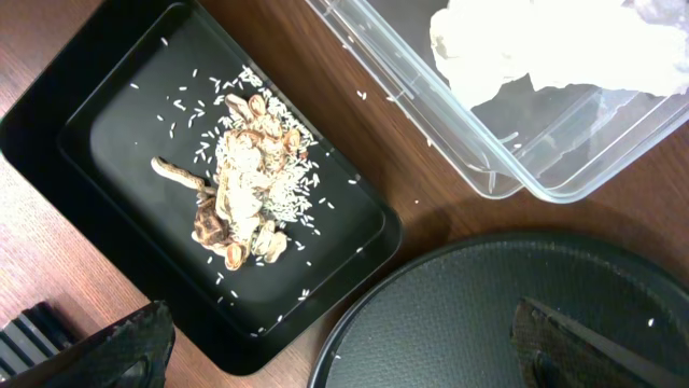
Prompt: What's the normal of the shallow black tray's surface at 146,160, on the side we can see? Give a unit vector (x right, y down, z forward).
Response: [-0.05, 0.12, -0.99]

